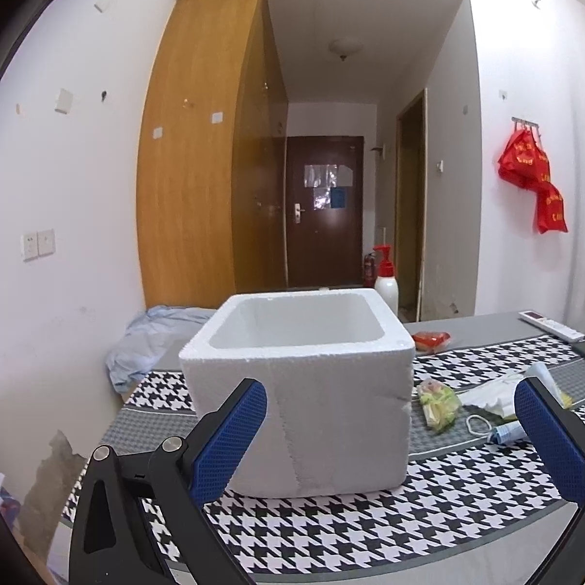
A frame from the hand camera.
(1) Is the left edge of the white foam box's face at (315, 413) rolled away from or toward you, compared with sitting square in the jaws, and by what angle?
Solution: Toward me by 14 deg
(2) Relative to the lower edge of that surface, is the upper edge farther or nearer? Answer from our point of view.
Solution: Nearer
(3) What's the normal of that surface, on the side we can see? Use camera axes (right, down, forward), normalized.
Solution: (-0.06, 0.25, -0.97)
